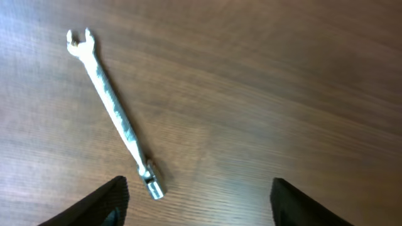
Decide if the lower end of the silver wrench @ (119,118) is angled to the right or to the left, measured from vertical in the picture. To the right.
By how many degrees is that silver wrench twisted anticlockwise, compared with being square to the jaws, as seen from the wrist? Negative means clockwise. 24
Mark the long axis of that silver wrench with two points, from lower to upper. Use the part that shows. (161,197) and (73,29)
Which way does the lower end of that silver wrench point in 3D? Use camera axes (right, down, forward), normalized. (0.39, 0.90, 0.19)
